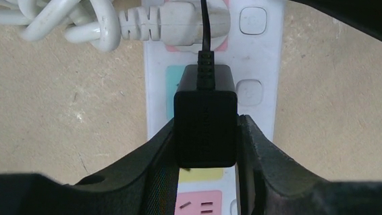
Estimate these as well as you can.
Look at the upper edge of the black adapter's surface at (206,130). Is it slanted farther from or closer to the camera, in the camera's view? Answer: closer to the camera
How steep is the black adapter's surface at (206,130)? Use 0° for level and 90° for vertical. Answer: 5 deg
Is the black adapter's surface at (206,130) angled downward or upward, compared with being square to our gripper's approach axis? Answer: upward
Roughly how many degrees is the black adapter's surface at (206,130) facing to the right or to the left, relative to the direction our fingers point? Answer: to the right by 6 deg
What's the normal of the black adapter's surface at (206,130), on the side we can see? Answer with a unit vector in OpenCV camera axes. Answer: (-0.03, 0.35, -0.94)
